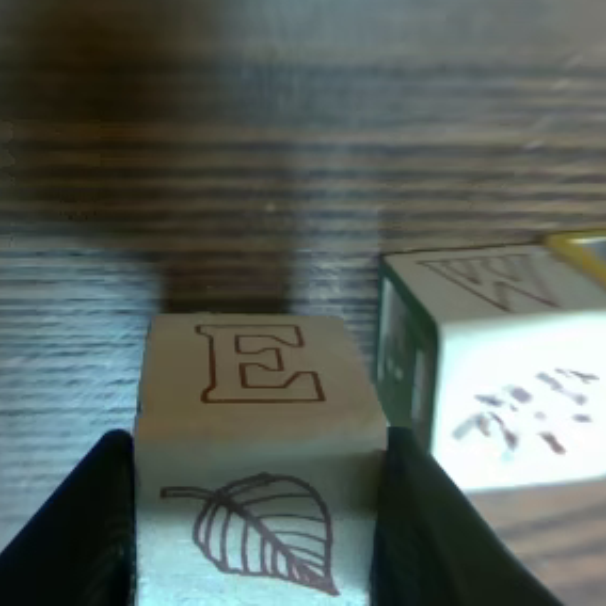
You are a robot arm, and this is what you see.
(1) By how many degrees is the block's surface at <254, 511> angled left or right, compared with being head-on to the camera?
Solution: right by 5 degrees
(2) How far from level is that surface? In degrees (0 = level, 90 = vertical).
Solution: 10 degrees
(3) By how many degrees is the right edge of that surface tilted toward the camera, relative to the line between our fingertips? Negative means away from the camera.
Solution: -3
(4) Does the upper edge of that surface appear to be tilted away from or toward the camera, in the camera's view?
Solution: toward the camera
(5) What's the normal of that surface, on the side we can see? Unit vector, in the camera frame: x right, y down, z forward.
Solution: [0.13, 0.30, -0.94]
